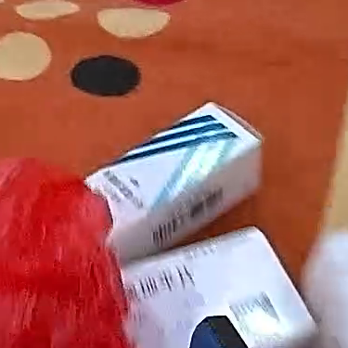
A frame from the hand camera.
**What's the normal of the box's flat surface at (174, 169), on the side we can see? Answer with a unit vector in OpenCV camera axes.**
[-0.05, -0.64, -0.76]

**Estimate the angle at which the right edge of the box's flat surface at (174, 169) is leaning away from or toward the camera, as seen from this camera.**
4 degrees toward the camera

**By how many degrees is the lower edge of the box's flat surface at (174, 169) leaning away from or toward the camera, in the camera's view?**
41 degrees toward the camera

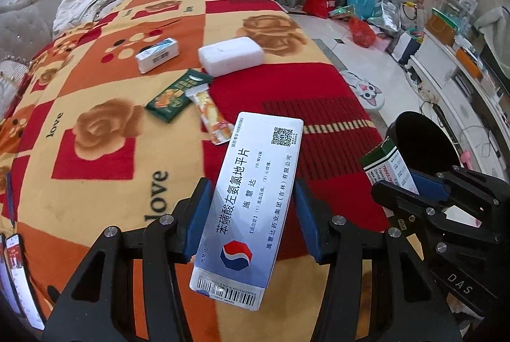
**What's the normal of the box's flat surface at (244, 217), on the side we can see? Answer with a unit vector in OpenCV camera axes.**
[-0.13, -0.29, -0.95]

